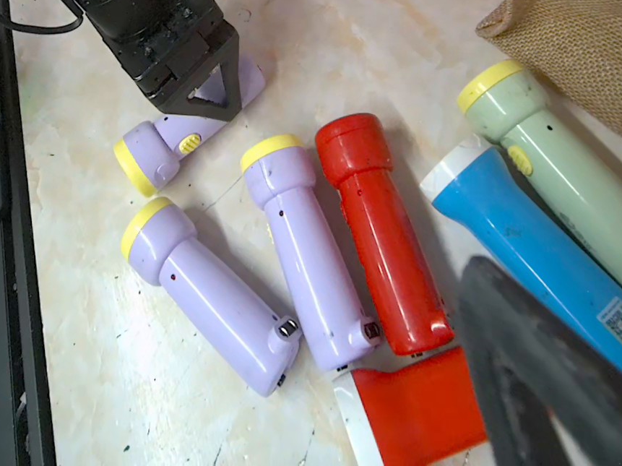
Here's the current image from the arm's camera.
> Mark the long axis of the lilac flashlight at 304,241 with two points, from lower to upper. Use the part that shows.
348,364 and 268,138
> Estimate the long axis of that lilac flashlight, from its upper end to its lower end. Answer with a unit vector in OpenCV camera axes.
[0.35, 0.92, -0.18]
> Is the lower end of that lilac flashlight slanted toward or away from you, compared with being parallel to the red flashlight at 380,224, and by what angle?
1° toward
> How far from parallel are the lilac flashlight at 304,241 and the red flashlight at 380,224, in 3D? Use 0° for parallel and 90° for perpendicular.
6°
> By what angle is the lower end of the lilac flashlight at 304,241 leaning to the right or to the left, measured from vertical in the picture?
19° right
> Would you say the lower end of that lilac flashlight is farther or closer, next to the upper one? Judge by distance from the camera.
closer
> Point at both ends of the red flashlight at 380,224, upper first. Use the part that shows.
344,117 and 423,352
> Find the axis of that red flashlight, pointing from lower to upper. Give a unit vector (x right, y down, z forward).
[-0.25, -0.95, 0.17]
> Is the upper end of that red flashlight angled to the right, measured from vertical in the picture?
no
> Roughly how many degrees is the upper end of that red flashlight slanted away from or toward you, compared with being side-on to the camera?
9° away
